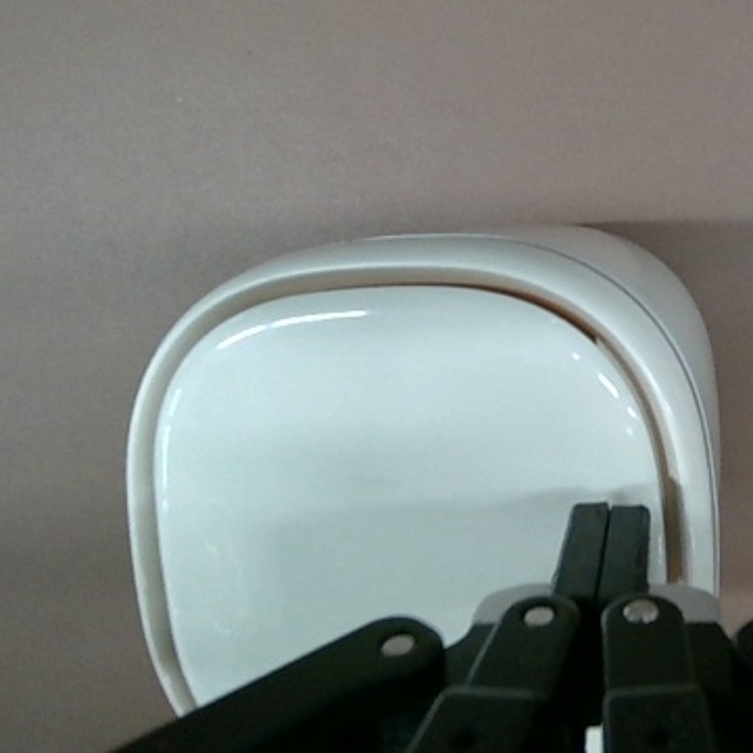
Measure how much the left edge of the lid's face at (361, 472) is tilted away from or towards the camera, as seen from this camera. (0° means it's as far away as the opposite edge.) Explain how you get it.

Normal (right, down, forward): x=-0.40, y=0.24, z=-0.89
Result: away from the camera by 25°

